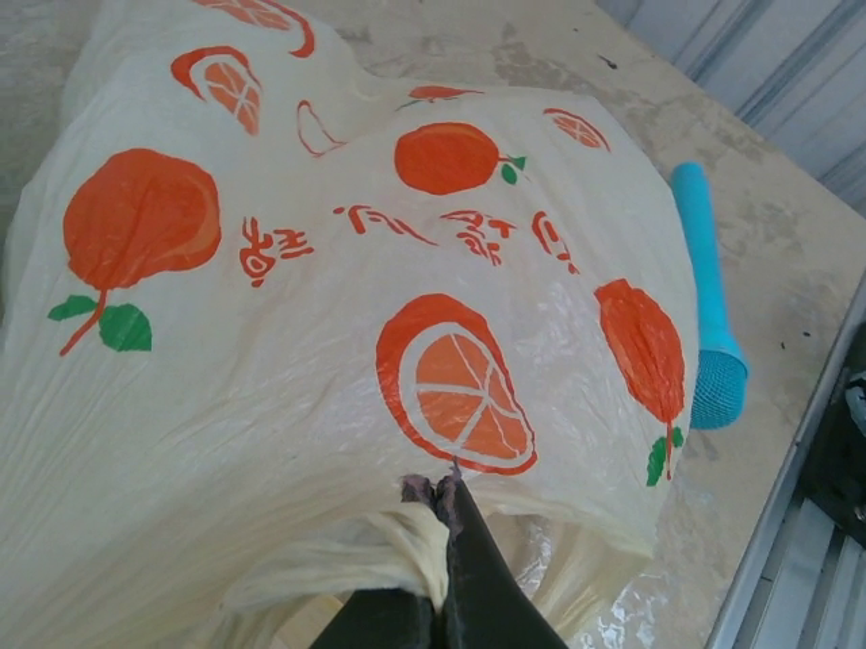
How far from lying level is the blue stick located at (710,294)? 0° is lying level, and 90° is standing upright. 6 deg
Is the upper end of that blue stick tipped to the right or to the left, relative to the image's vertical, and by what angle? Left by 9 deg
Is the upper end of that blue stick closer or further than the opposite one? Further
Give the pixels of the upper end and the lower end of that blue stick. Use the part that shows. (688,162) and (731,428)
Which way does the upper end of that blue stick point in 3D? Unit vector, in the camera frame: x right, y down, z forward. x=0.23, y=-0.73, z=0.64
